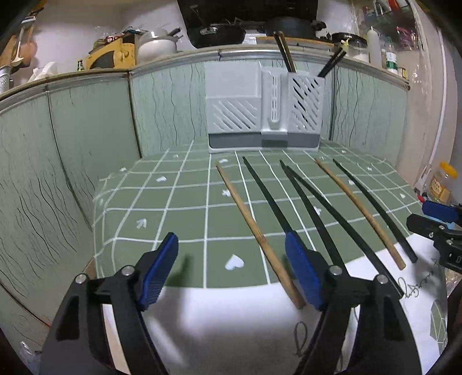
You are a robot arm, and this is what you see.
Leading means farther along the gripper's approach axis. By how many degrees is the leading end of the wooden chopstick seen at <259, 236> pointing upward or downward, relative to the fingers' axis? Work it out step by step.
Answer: Ends: upper <216, 163>; lower <301, 308>
Axis, lower to upper (right, down, forward): x=-0.30, y=-0.51, z=0.81
Fingers: x=-0.01, y=-0.24, z=0.97
Result: upward by 18°
